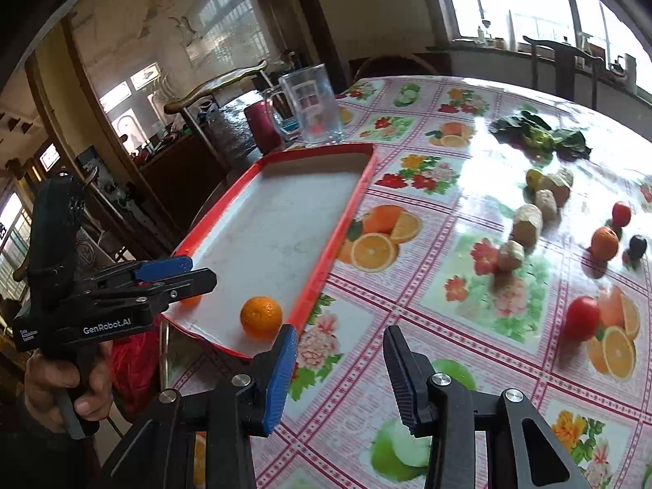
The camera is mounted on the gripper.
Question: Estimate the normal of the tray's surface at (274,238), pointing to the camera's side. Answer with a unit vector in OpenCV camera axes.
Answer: [-0.30, -0.68, -0.67]

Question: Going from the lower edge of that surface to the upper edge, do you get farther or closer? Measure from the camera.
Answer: Farther.

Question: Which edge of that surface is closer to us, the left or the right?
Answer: Right.

